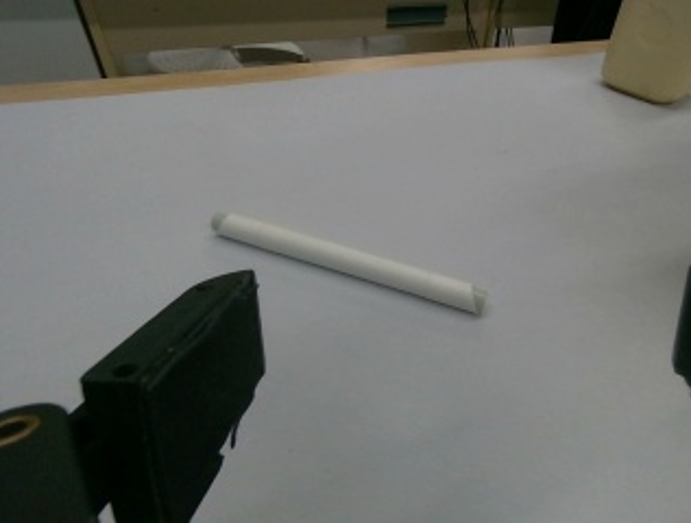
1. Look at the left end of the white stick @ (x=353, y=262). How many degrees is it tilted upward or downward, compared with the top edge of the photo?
Upward by 17°.
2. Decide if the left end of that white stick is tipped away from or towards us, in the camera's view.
Away from us.
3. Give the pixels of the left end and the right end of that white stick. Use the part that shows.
(x=212, y=220) and (x=485, y=302)
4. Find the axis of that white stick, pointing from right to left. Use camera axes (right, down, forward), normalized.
x=-0.90, y=-0.27, z=0.34
